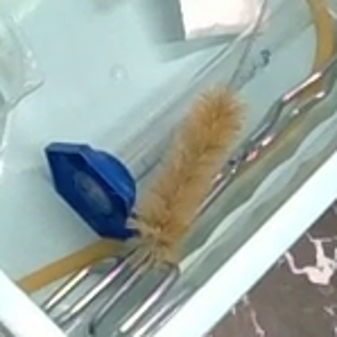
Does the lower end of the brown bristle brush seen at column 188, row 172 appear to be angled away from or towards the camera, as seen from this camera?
Towards the camera.
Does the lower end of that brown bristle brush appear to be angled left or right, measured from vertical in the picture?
Left.
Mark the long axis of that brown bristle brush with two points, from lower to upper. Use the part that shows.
column 146, row 254 and column 230, row 90
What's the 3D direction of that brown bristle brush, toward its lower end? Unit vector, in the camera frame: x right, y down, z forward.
(-0.40, 0.76, -0.50)
